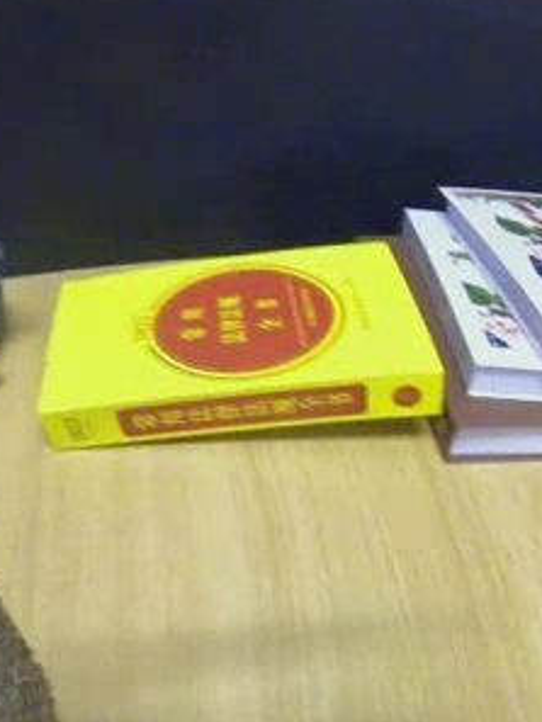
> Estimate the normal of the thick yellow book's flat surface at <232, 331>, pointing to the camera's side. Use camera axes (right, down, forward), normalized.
[-0.11, -0.76, -0.64]
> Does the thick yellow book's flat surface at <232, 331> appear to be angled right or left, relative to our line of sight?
left
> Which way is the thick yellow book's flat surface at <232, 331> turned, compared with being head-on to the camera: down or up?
up
